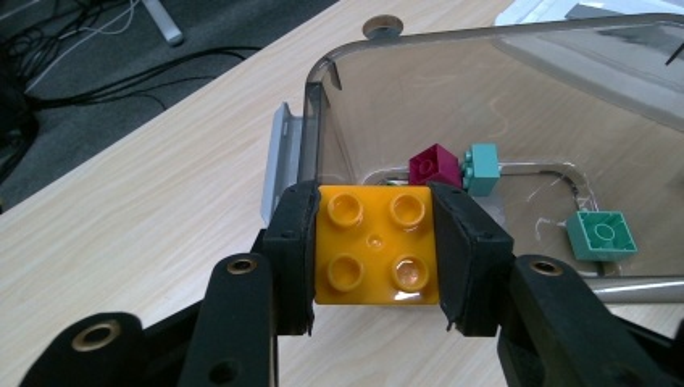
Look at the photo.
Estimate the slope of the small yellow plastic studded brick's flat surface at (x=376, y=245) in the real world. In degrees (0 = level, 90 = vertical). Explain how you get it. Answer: Normal (right, down, forward): (0.02, -0.25, -0.97)
Up: (-0.13, -0.48, -0.87)
Result: 17°
